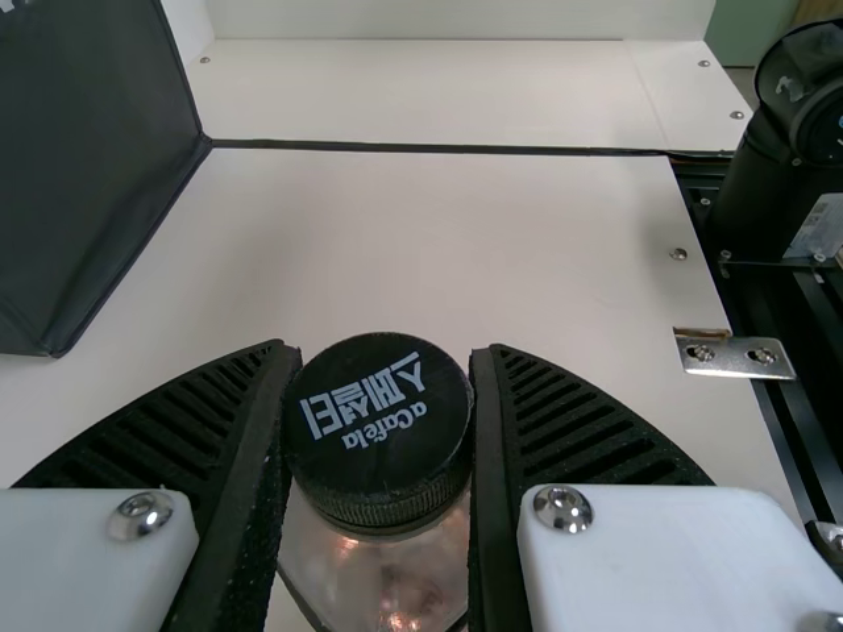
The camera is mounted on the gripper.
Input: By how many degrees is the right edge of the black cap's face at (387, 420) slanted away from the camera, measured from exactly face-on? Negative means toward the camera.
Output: -6
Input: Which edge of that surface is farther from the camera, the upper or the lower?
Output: the upper edge
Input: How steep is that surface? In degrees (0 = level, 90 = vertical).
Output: 4 deg
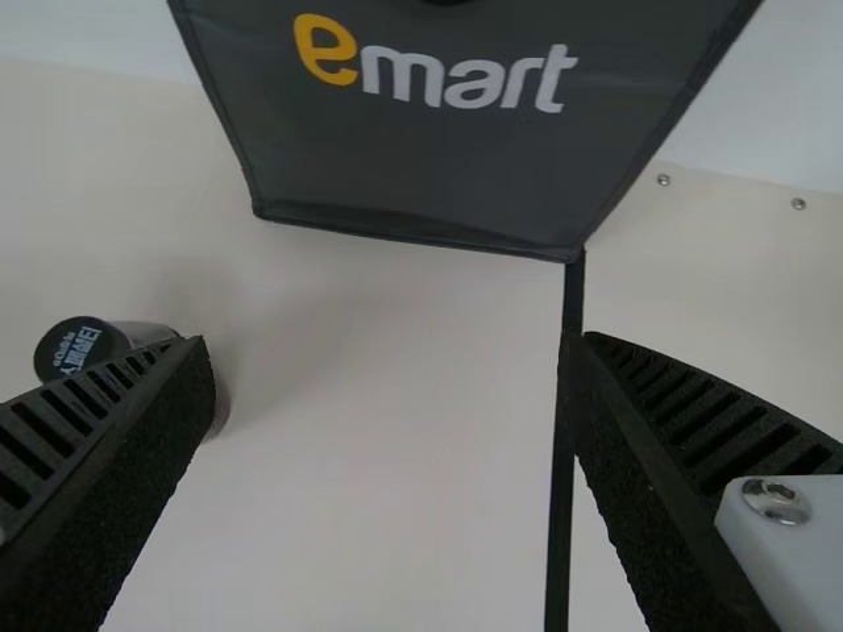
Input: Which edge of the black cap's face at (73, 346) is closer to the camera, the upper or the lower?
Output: the lower edge
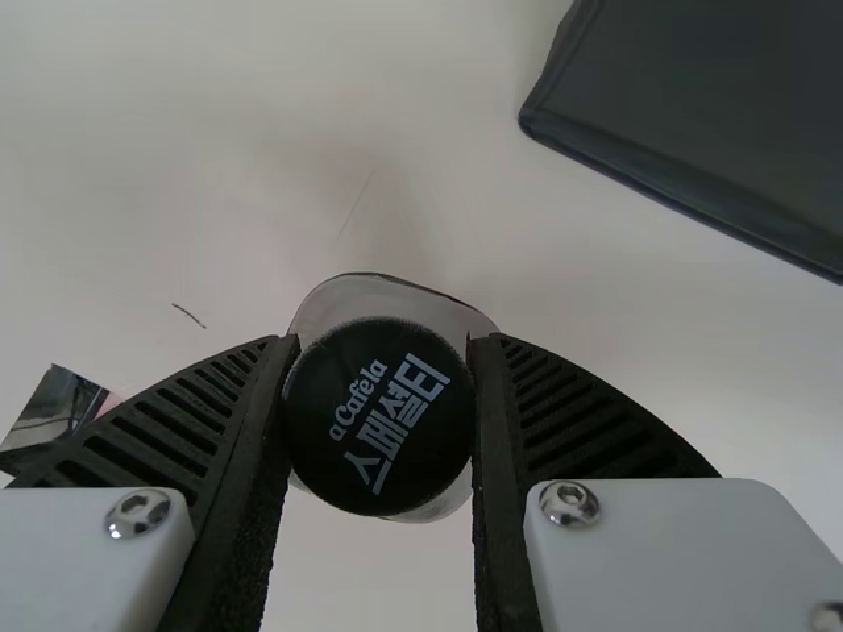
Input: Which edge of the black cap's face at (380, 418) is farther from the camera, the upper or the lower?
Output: the lower edge
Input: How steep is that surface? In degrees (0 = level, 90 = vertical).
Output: 12 deg
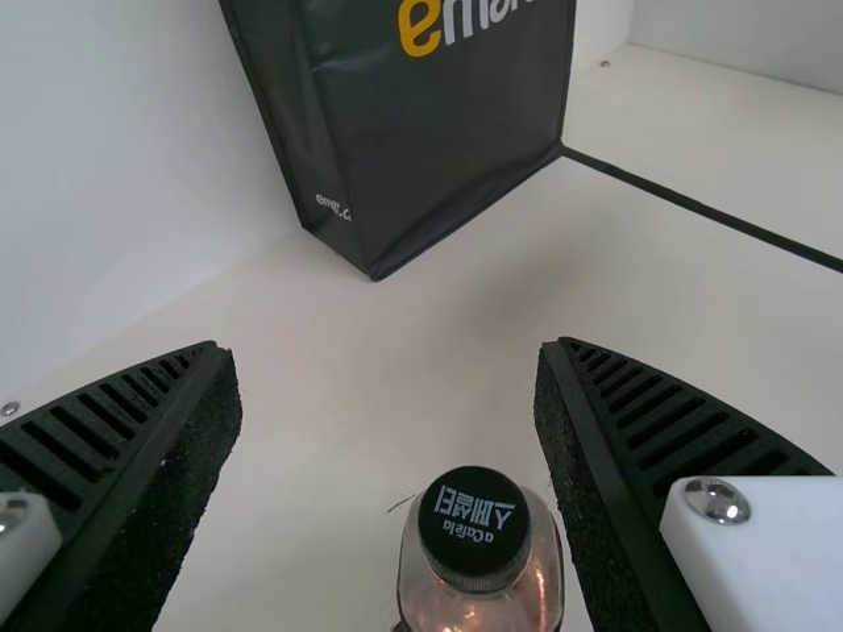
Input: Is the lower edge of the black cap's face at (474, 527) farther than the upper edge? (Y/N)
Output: N
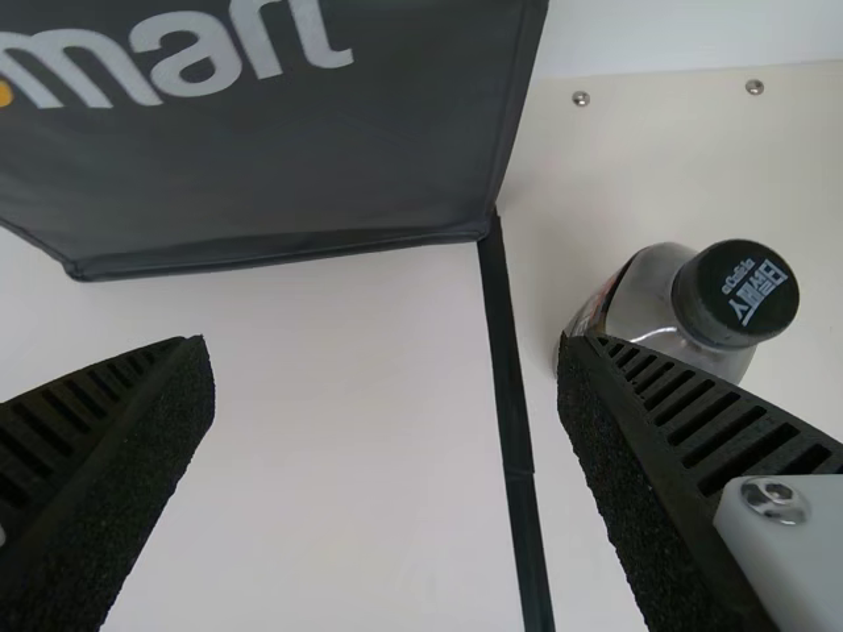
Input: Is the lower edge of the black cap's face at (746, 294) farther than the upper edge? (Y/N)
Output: N
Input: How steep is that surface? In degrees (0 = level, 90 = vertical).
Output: 1 deg
